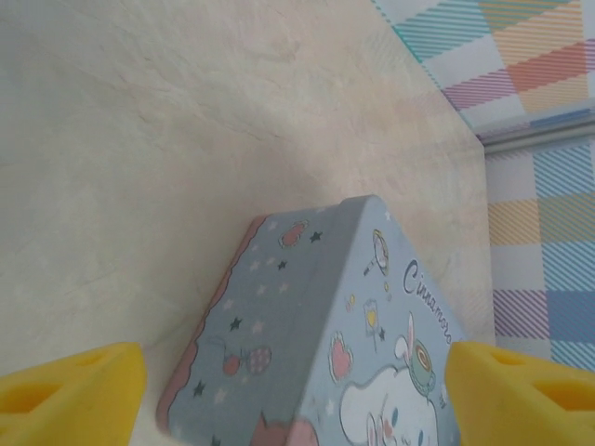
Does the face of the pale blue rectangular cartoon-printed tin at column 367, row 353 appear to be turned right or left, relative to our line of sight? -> Right.
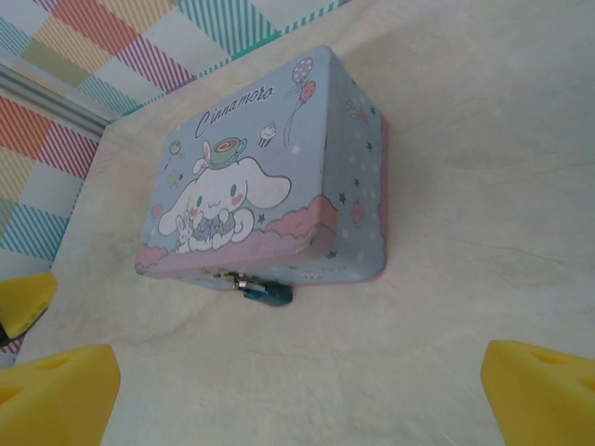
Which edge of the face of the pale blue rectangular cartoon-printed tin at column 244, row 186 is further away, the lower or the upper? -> Upper.
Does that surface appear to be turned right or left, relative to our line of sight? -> Left.
